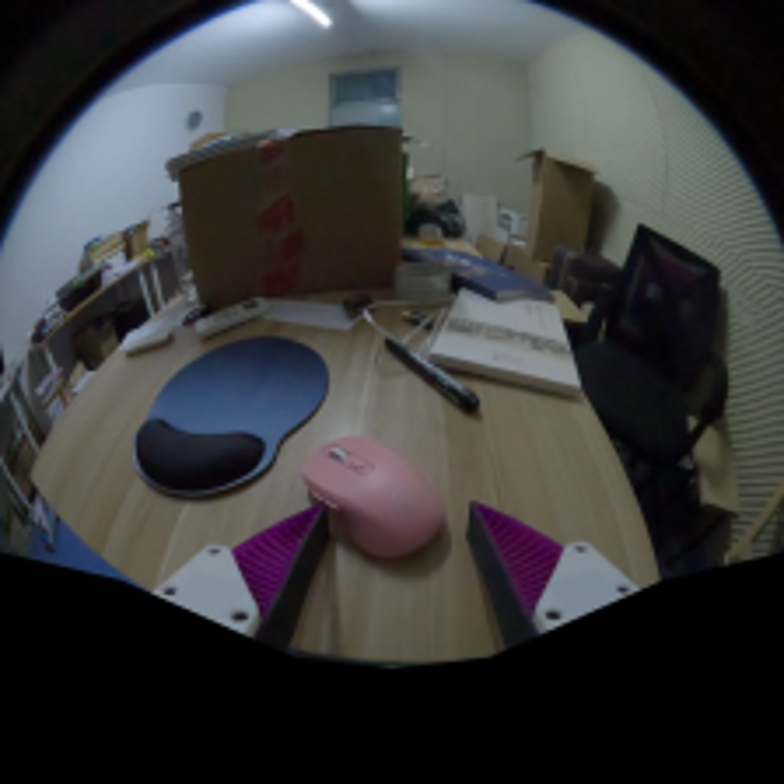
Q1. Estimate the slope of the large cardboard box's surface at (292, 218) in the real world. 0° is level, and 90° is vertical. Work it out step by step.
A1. Normal (right, down, forward): (0.08, 0.62, -0.78)
Up: (-0.01, -0.78, -0.63)
Result: 90°

